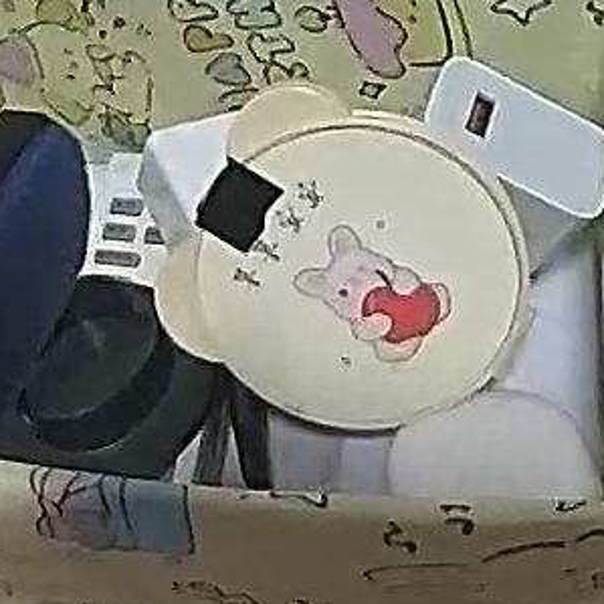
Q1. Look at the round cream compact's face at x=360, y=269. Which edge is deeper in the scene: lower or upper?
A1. The lower edge.

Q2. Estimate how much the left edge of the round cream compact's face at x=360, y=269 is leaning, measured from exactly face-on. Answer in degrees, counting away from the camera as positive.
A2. 2

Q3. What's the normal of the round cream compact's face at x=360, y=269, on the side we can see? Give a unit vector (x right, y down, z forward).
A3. (-0.08, 0.34, -0.94)

